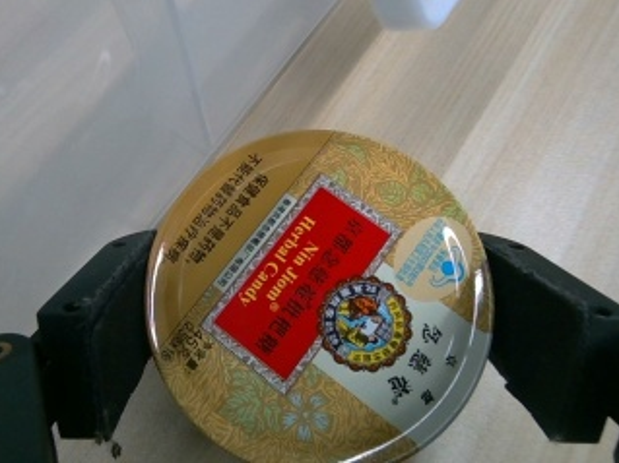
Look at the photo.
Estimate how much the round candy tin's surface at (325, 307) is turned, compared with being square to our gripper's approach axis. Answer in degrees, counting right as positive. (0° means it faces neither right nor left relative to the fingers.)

-1

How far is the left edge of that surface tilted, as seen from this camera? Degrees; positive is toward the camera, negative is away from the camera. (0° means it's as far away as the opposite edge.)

6

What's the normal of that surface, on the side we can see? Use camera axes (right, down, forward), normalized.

x=0.06, y=-0.20, z=-0.98

